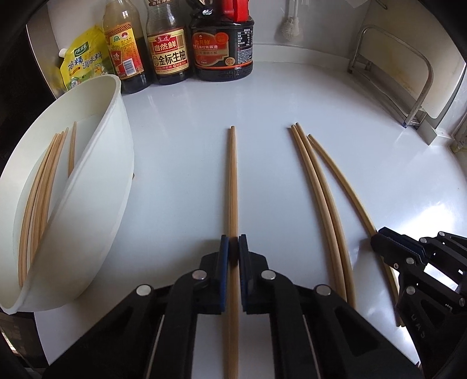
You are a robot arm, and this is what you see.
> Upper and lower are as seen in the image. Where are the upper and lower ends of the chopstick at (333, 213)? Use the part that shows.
(296, 122) and (352, 309)
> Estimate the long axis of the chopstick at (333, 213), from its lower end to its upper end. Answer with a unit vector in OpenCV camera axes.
x=-0.10, y=-0.86, z=0.49
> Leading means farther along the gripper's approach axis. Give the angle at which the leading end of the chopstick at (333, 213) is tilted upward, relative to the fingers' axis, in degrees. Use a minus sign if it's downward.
47
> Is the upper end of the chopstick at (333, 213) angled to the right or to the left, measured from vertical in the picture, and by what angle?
17° to the left
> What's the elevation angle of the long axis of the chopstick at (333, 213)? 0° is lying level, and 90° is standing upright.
0°
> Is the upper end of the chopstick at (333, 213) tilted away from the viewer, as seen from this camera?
Yes
